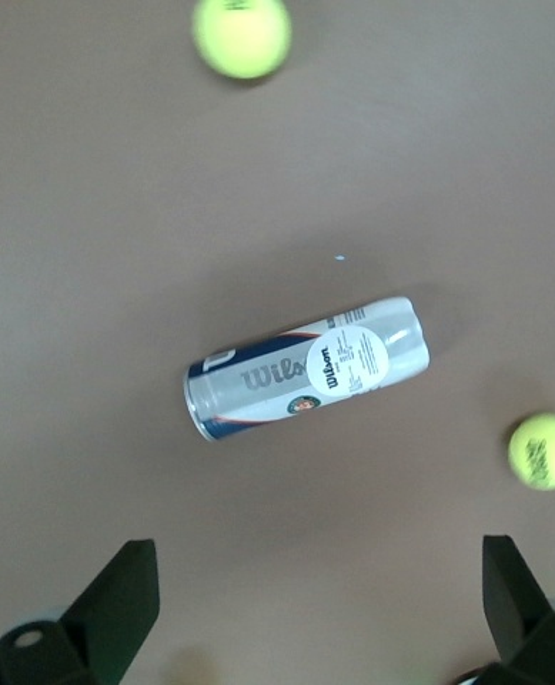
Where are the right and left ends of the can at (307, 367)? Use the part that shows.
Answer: (420, 326) and (189, 408)
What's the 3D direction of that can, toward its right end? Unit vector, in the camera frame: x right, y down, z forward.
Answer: (0.93, -0.33, -0.16)
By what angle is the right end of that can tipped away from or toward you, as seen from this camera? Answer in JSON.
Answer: {"direction": "toward", "degrees": 8}
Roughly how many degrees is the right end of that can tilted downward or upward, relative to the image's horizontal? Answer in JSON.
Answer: {"direction": "up", "degrees": 20}
